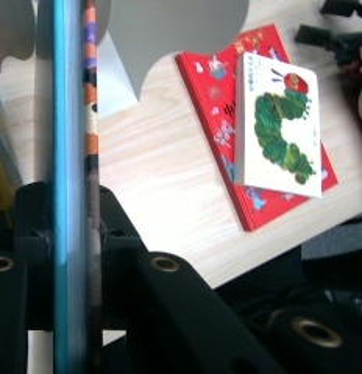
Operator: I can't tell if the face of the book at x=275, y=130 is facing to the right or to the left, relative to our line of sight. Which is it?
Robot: Right.
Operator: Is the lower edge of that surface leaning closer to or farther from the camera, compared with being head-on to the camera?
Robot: Closer.
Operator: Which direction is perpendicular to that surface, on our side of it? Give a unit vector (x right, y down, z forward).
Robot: (0.62, -0.13, -0.77)
